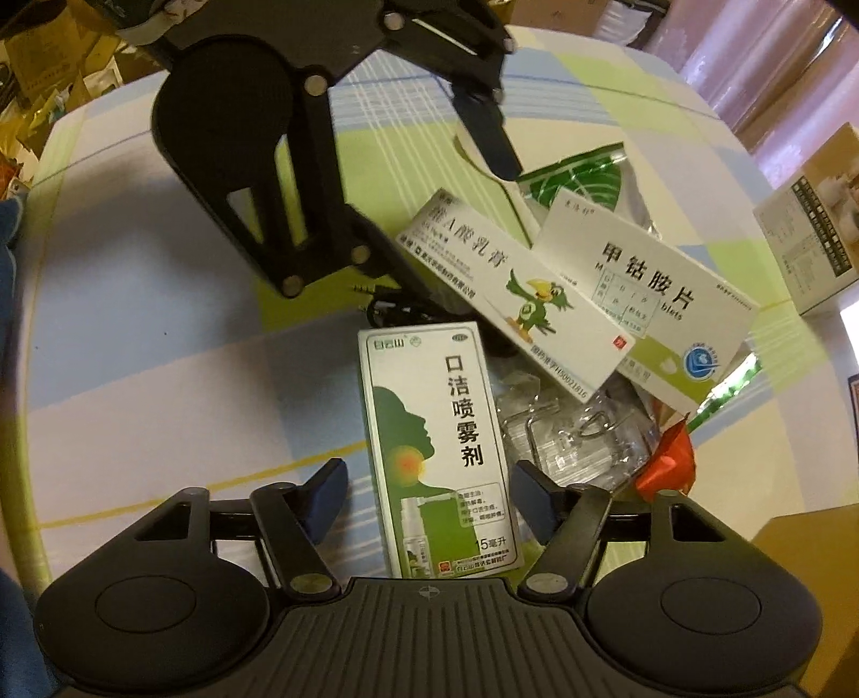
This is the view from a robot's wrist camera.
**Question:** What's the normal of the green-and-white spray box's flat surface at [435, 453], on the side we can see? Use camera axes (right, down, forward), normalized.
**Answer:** x=0.14, y=-0.36, z=-0.92

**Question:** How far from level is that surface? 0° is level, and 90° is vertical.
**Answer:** 2°

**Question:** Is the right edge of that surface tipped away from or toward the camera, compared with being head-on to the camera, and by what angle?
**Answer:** 9° away from the camera

